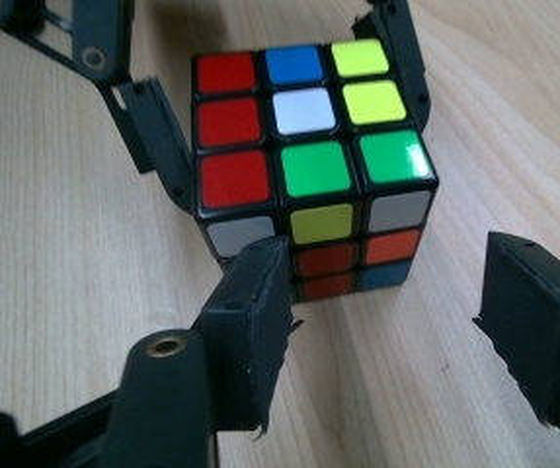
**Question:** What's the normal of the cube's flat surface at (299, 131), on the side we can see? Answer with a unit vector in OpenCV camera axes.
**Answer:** [-0.09, -0.44, -0.89]

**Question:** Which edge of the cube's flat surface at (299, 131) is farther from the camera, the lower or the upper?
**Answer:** The upper edge

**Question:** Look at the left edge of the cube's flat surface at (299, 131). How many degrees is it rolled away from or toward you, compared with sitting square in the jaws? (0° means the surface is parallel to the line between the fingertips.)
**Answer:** Toward me by 3°

